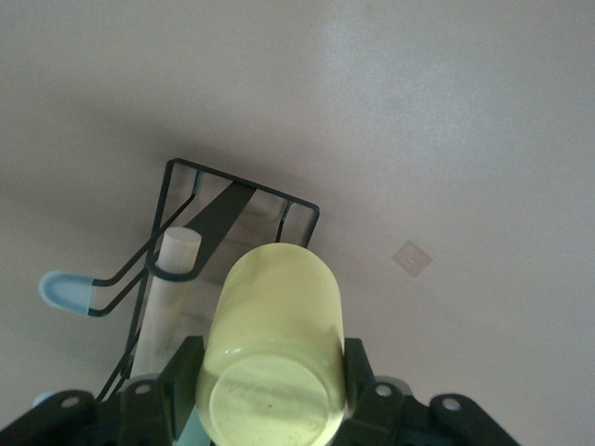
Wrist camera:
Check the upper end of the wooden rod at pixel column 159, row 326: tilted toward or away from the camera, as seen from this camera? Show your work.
Ends: upper column 171, row 278; lower column 146, row 378
Axis, lower to upper (right, down, forward): (0.33, -0.88, -0.35)
Result: toward the camera
